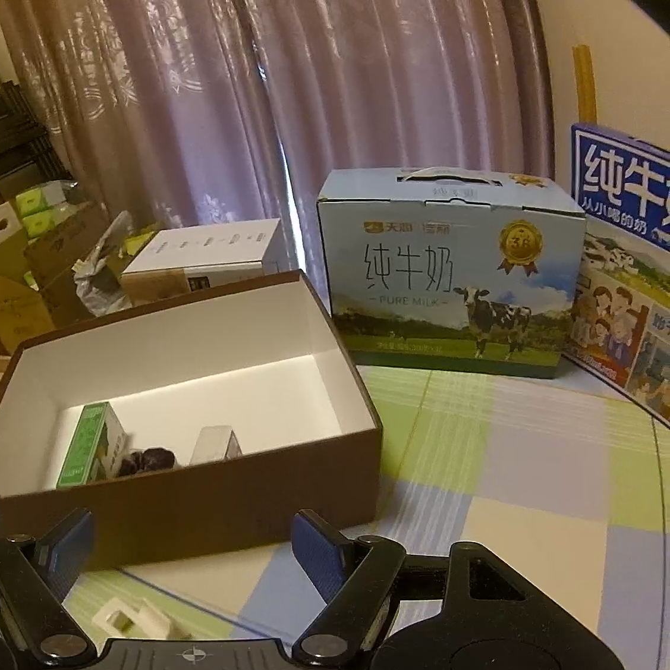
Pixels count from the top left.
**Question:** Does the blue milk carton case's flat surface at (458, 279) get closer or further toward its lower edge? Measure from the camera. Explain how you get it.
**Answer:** Normal (right, down, forward): x=-0.14, y=0.58, z=-0.80
Result: further

